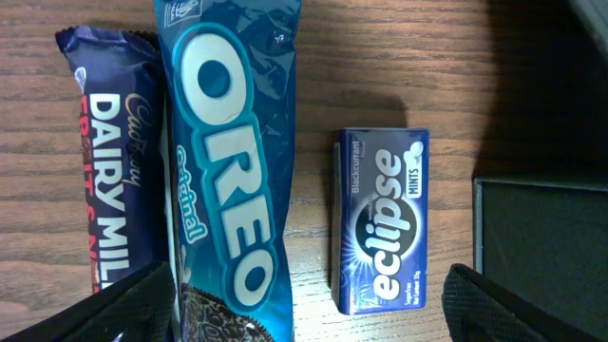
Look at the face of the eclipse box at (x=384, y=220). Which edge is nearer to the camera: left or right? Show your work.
Normal (right, down, forward): x=0.14, y=0.06, z=-0.99
Result: The left edge
